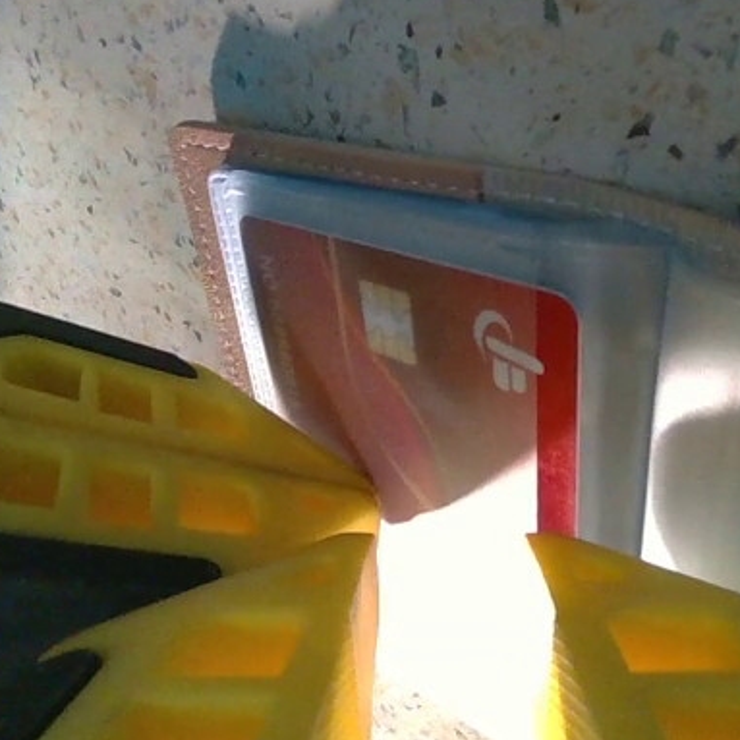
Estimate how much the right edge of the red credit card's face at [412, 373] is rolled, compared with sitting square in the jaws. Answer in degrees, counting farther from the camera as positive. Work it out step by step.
Normal (right, down, forward): x=-0.66, y=0.45, z=-0.59
Line between the fingertips: x=0.99, y=-0.01, z=-0.10
Result: -37
